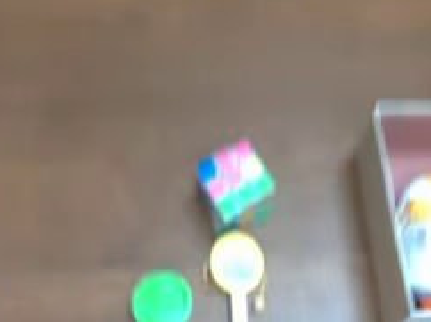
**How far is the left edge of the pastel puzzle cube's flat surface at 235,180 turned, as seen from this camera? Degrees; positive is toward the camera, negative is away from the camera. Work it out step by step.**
Normal (right, down, forward): x=0.00, y=-0.46, z=-0.89
Result: 2

